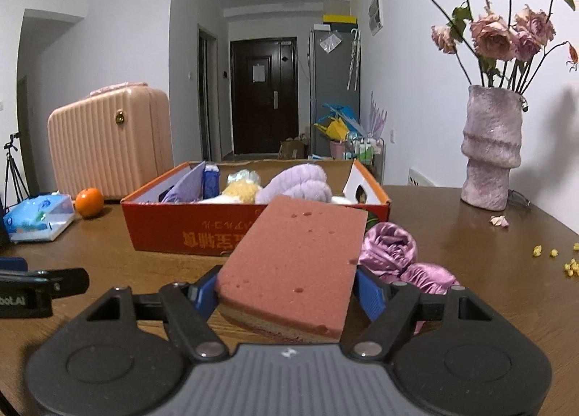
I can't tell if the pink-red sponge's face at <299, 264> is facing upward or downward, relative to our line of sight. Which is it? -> Upward
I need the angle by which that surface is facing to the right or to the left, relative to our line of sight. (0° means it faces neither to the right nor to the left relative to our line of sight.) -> To the right by 3°
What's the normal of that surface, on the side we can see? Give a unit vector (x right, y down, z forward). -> x=0.02, y=-0.81, z=-0.58
